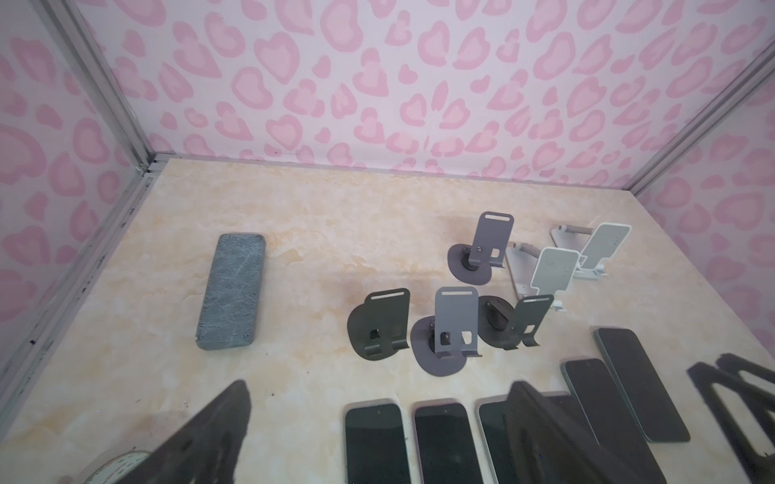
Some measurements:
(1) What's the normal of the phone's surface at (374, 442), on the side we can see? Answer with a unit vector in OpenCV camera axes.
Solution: x=0.17, y=-0.58, z=-0.80
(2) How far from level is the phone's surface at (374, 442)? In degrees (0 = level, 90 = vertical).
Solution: 2 degrees
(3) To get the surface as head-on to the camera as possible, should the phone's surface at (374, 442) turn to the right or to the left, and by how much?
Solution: turn it 7 degrees to the left
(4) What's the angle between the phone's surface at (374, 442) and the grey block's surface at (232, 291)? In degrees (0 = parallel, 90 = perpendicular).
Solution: 6 degrees
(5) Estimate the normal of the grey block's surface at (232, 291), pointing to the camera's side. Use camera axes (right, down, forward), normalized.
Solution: x=0.26, y=-0.59, z=-0.76
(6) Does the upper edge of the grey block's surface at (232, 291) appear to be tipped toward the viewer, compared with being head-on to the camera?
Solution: no
